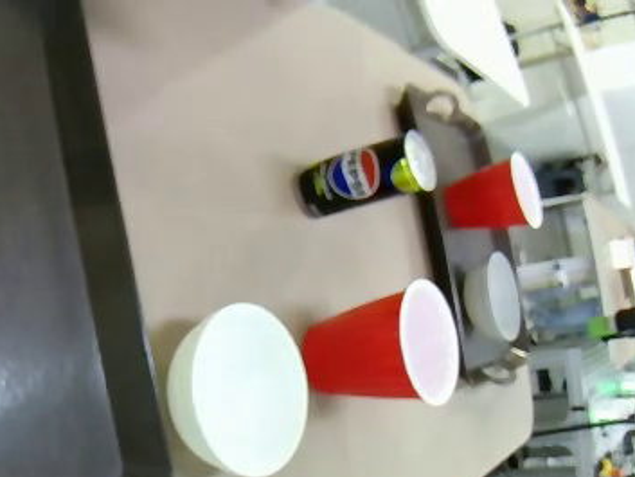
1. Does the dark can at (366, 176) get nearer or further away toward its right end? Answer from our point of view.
nearer
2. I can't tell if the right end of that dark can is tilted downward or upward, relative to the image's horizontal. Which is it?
up
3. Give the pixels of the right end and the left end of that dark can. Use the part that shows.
(433, 157) and (299, 197)
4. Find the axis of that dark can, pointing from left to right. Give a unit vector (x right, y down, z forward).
x=0.83, y=-0.23, z=-0.51
